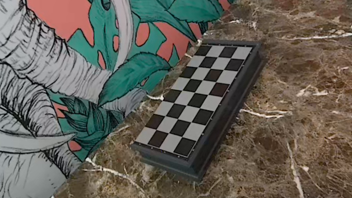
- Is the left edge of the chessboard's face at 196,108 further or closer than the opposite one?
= Further.
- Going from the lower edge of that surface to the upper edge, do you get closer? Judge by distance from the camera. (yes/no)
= No.
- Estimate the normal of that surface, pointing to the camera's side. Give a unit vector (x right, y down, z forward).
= [-0.40, -0.68, -0.62]
